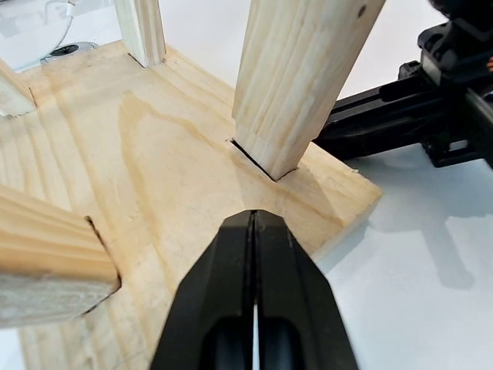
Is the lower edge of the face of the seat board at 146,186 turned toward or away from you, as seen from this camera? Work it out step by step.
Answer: Normal (right, down, forward): x=-0.06, y=-0.59, z=-0.81
Result: toward
